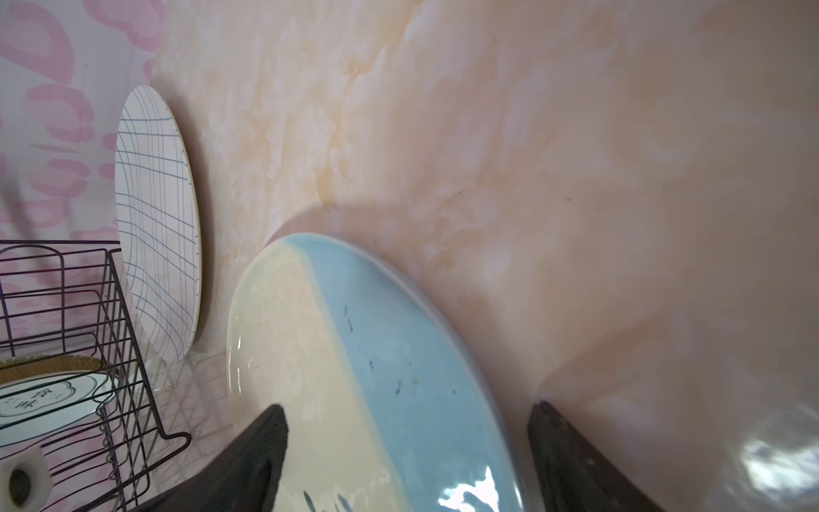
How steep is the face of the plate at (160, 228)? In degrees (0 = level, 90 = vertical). 2 degrees.
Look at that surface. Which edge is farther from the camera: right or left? Left.
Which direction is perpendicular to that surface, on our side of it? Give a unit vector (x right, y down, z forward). x=-0.57, y=0.10, z=-0.82
